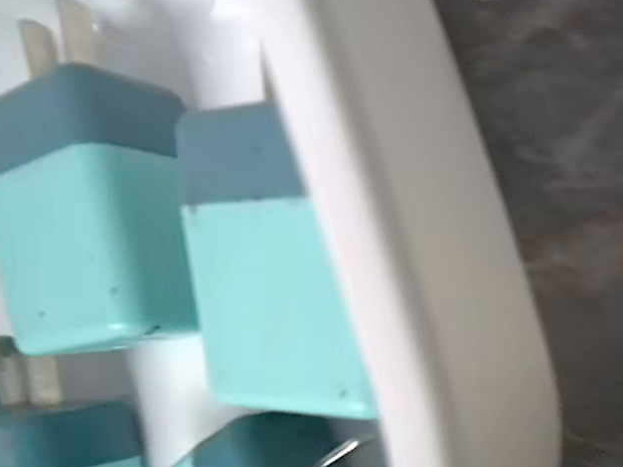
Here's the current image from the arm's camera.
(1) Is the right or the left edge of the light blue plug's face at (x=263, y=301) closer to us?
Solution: Right.
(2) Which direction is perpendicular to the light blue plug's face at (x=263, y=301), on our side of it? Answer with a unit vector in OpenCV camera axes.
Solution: (-0.63, -0.02, -0.78)
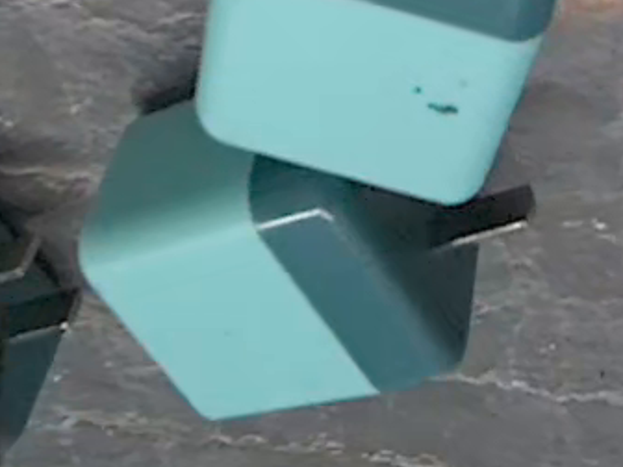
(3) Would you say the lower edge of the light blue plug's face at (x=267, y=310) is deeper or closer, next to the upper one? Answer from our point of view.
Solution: Deeper.
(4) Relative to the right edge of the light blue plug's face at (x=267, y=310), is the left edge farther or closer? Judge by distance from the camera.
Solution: Farther.
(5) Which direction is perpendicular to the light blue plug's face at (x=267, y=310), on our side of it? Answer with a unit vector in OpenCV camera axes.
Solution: (-0.20, 0.78, -0.59)
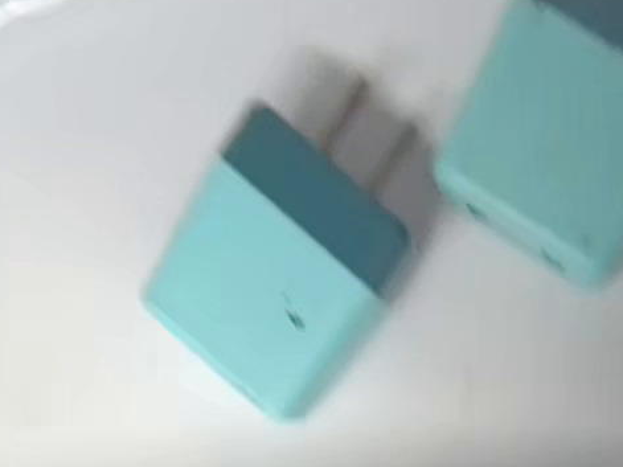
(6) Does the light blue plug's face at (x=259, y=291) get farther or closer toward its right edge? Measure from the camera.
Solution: Closer.
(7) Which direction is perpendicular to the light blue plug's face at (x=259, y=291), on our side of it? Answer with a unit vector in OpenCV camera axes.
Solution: (-0.20, -0.18, -0.96)
